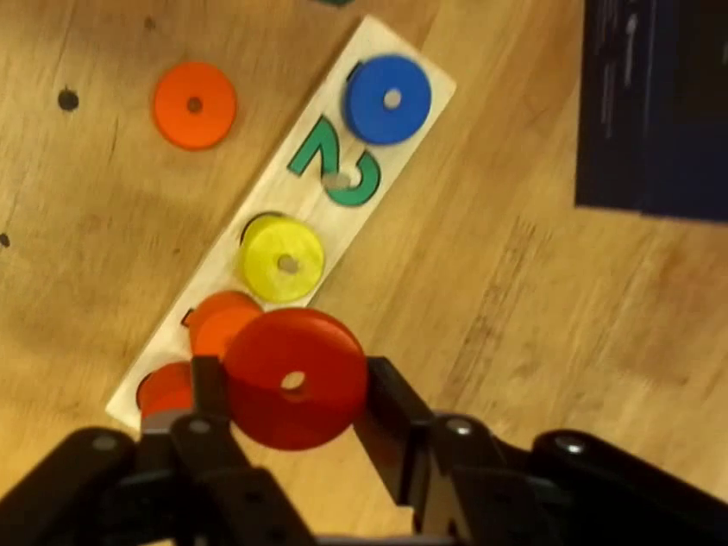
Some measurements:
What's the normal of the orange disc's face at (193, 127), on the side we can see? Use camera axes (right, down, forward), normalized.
x=0.31, y=0.14, z=-0.94
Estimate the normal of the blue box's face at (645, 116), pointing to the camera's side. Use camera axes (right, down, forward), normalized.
x=-0.94, y=0.08, z=-0.32
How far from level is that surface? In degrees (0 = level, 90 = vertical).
89 degrees
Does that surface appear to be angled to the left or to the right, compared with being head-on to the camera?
to the left
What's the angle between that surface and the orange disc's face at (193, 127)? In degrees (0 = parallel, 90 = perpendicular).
89 degrees
